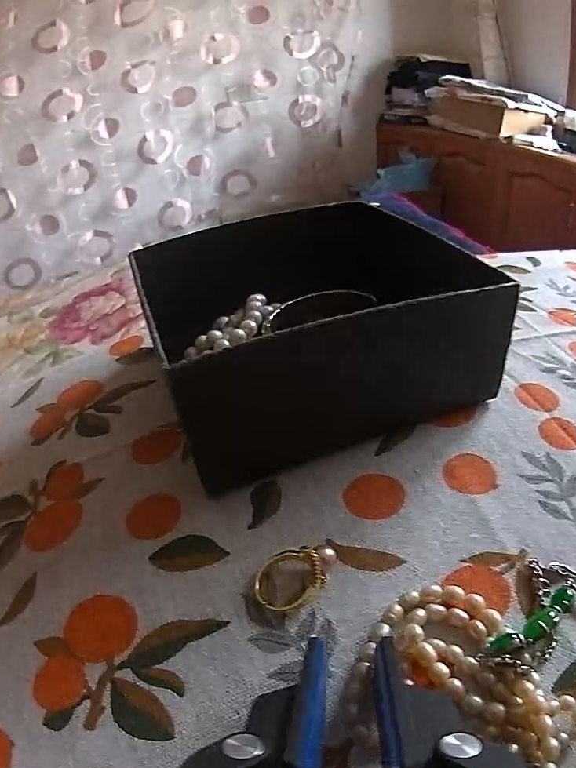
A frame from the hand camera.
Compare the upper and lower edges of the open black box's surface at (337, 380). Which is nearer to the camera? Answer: The upper edge
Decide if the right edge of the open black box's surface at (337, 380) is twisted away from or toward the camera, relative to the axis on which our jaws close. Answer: Away from the camera
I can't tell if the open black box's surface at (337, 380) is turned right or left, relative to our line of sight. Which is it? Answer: Right
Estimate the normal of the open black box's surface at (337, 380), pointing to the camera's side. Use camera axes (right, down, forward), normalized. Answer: [0.35, 0.53, -0.77]
